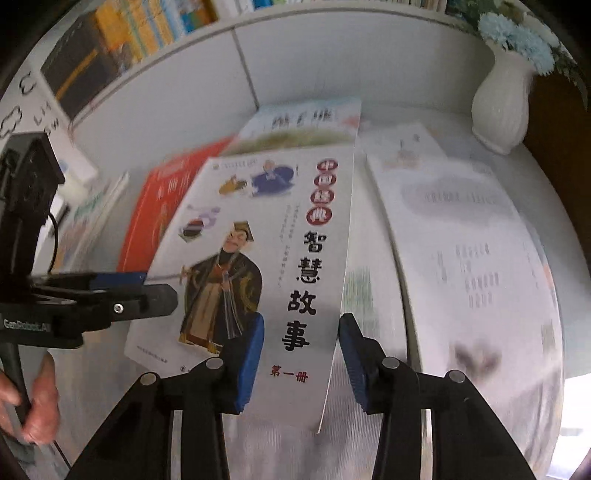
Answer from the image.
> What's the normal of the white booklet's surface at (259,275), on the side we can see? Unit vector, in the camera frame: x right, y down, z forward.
[-0.24, -0.51, -0.82]
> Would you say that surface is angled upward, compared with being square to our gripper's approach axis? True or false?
True.
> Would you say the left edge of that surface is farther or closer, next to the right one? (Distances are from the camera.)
Farther.
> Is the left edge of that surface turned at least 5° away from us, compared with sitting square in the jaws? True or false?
True.
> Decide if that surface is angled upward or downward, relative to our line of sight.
Up.
